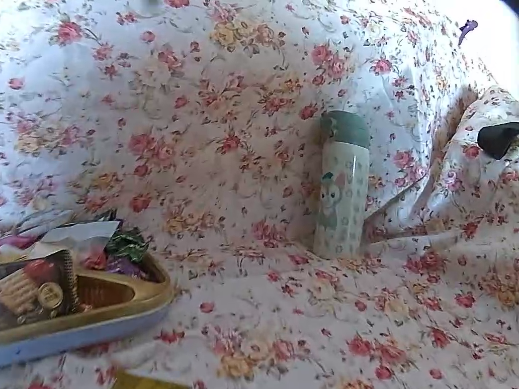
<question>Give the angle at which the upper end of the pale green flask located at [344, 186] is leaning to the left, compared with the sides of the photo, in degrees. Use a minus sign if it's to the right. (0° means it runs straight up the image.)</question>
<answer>-7</answer>
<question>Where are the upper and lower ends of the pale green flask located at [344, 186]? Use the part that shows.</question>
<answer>[350, 112] and [332, 260]</answer>
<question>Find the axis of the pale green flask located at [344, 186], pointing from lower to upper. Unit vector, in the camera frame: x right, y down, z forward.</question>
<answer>(0.14, -0.99, -0.03)</answer>
